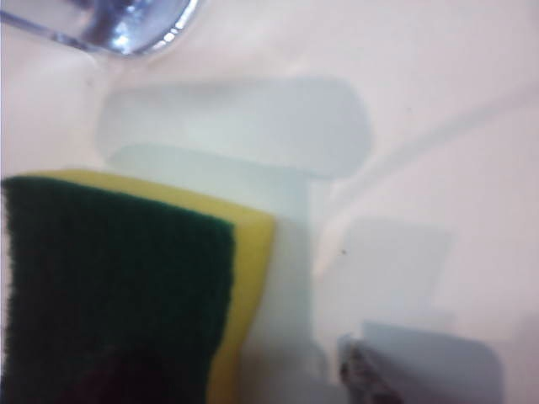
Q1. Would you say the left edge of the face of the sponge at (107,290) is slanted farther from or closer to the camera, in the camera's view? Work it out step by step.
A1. Normal (right, down, forward): [-0.35, 0.08, -0.93]
Result: farther from the camera

